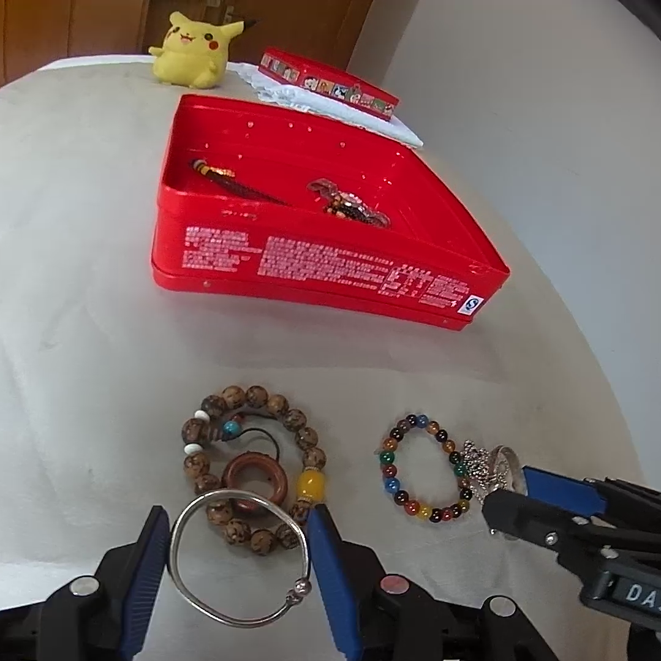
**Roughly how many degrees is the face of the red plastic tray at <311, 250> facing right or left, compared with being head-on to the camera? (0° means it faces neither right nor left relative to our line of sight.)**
14 degrees right

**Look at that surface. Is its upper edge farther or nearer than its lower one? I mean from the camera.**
nearer

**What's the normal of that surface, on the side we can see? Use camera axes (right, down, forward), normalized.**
(0.21, 0.75, -0.63)

